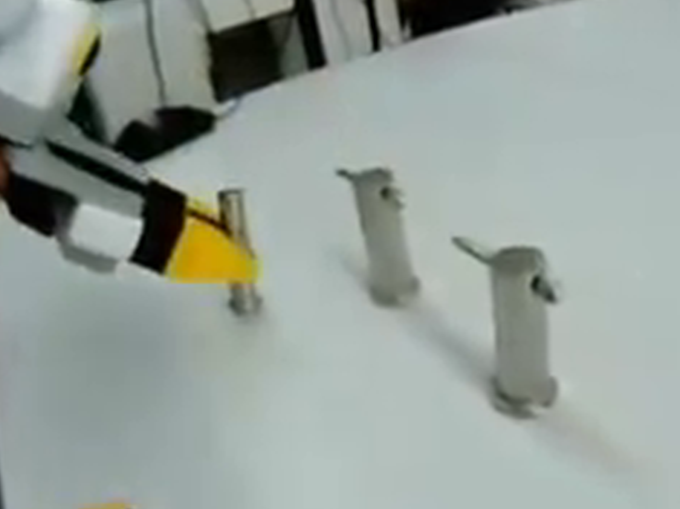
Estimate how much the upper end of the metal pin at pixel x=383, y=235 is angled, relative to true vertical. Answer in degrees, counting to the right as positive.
0
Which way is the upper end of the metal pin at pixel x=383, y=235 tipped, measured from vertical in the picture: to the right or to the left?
To the left
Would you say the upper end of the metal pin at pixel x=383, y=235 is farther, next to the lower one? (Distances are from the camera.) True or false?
False
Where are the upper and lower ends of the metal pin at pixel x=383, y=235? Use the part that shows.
x=371, y=165 and x=397, y=304
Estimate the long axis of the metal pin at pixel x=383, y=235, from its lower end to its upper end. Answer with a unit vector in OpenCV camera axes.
x=-0.20, y=-0.83, z=-0.52
